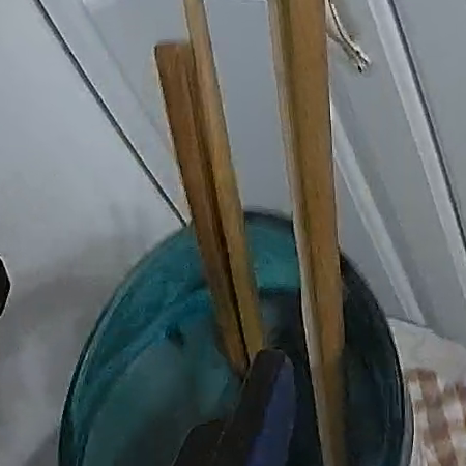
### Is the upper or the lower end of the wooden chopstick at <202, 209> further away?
Lower

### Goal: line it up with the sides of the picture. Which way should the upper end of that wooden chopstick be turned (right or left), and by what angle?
Turn it right by 12°

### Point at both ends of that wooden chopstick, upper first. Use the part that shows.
<170, 41> and <242, 376>

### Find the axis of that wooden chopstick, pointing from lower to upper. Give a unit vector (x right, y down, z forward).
(-0.18, -0.89, -0.42)

